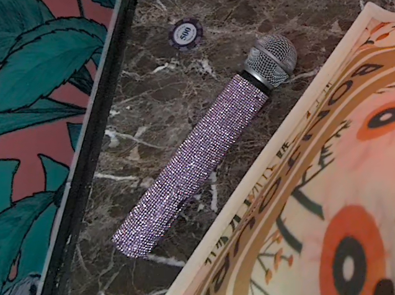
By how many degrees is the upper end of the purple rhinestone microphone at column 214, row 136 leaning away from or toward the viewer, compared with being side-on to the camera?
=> Toward by 6 deg
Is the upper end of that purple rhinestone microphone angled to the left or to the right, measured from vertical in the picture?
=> Right
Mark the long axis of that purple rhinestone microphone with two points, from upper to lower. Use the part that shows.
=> column 287, row 39 and column 124, row 254
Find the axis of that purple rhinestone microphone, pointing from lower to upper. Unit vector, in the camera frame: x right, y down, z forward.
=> [0.58, -0.80, -0.14]
